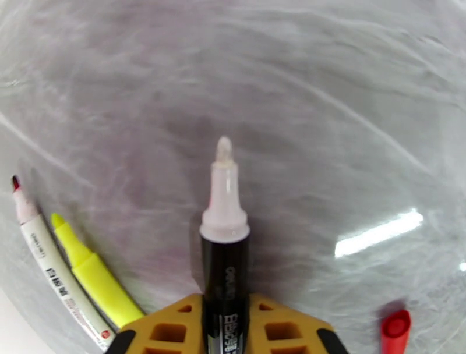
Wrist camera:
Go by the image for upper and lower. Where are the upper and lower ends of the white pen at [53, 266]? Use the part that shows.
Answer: [14, 176] and [110, 346]
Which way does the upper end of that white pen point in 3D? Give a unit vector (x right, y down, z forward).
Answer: [-0.30, -0.93, -0.21]
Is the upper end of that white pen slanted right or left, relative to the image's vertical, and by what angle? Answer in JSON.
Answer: {"direction": "left", "degrees": 29}
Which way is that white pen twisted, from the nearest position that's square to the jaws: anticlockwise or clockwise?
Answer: anticlockwise
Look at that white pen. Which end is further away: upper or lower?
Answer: lower
